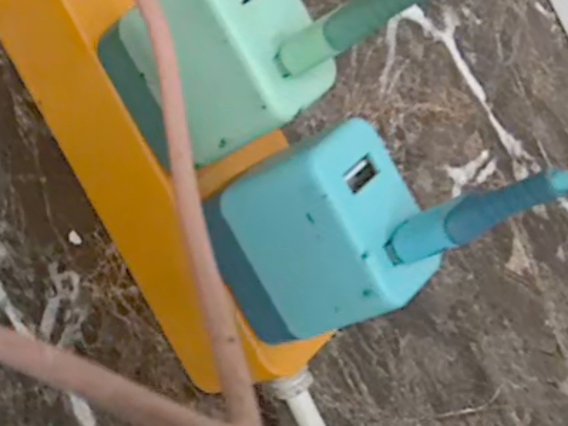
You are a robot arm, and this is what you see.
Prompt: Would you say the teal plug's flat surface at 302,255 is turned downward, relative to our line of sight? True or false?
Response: True

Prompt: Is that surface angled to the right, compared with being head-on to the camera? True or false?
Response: False

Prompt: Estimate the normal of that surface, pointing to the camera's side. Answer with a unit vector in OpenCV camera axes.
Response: [-0.51, 0.44, -0.74]

